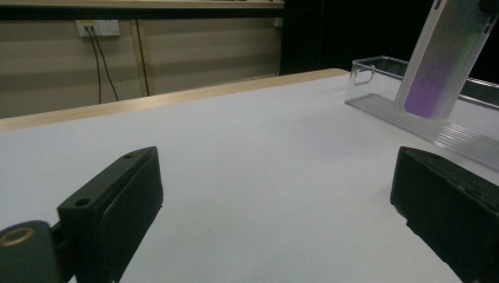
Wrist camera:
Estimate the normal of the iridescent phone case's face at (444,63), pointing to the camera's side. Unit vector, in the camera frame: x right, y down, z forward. x=0.28, y=0.34, z=-0.90
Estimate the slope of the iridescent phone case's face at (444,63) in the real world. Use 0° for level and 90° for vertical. 77 degrees
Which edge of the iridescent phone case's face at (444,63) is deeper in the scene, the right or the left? the right edge
